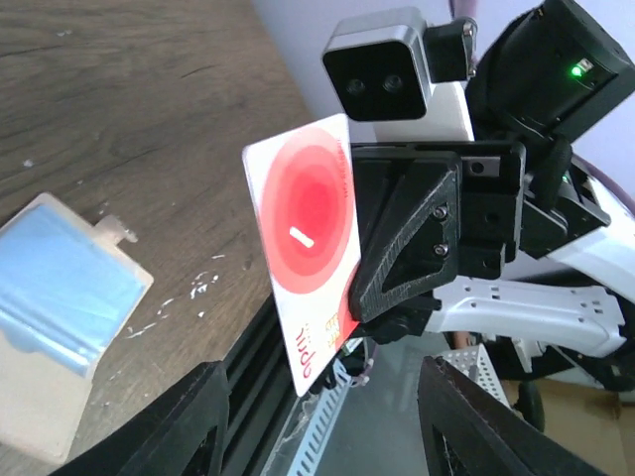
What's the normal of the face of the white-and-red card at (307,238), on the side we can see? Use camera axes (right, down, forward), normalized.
[0.82, 0.11, -0.56]

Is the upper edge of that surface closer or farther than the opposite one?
closer

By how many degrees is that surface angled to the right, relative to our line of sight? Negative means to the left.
54

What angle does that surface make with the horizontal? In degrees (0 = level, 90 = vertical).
22°

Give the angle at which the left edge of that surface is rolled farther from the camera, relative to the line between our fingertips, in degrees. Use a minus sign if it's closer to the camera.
-56

